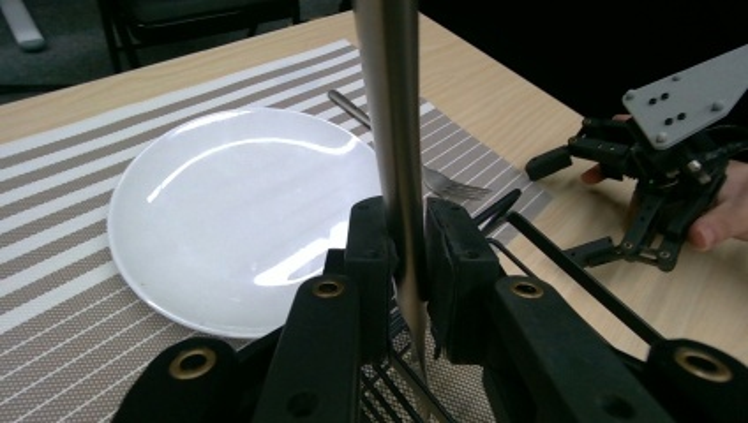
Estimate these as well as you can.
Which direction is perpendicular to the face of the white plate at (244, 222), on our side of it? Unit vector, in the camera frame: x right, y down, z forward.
[0.19, -0.59, -0.79]
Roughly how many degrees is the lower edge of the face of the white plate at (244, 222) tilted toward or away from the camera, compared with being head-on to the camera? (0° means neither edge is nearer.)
34 deg toward
